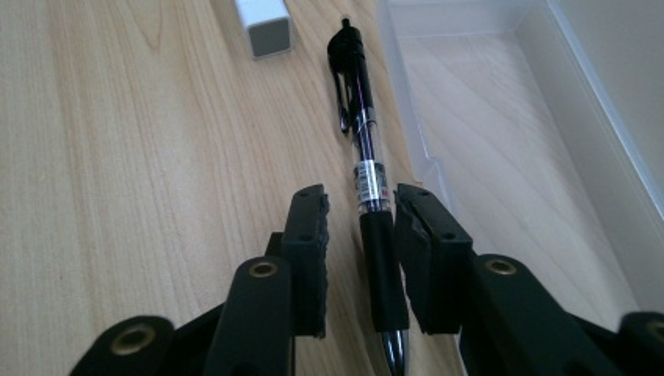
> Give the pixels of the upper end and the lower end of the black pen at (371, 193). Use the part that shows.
(341, 19) and (400, 374)
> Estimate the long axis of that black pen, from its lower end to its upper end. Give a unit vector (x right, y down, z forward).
x=-0.11, y=-0.93, z=0.36
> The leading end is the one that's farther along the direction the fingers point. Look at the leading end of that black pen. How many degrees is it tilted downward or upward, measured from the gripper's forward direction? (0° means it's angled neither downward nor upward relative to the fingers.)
up by 51 degrees
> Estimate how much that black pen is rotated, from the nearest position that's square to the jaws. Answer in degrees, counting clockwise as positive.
-9
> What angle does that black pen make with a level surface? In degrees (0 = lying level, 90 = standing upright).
1 degree
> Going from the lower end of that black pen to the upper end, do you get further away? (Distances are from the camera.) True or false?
true
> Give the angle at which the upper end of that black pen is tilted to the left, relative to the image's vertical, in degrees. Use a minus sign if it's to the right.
9
